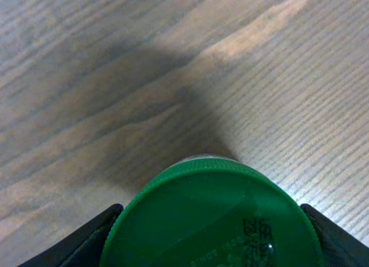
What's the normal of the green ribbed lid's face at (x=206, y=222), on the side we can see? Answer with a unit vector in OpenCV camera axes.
x=-0.04, y=0.06, z=-1.00
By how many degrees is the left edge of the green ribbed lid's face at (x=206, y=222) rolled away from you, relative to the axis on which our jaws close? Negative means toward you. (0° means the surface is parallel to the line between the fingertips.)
-3
